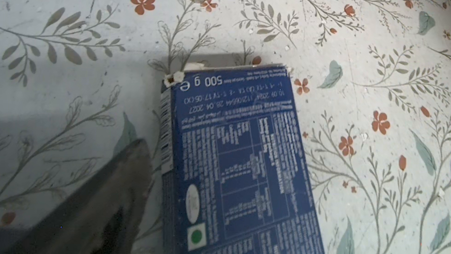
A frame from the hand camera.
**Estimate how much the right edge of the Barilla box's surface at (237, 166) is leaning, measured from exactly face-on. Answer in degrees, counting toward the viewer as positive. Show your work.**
Normal (right, down, forward): [0.16, -0.19, -0.97]
Result: -12

